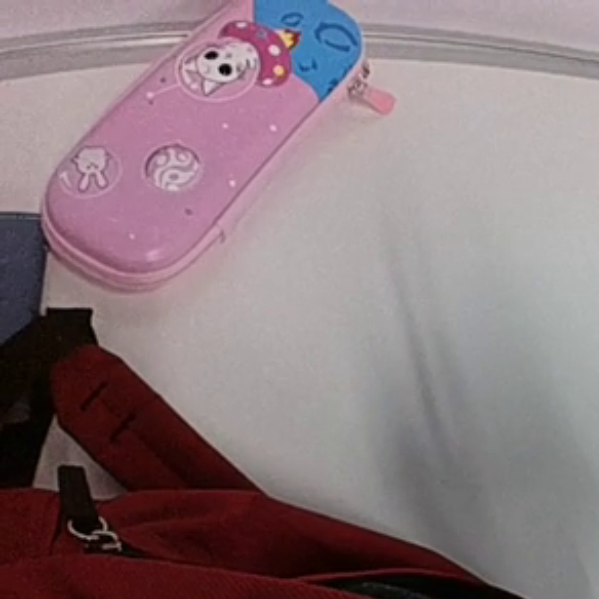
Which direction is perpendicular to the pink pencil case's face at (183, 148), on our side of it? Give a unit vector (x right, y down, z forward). (0.15, -0.41, -0.90)
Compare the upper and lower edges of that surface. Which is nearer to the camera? Lower.
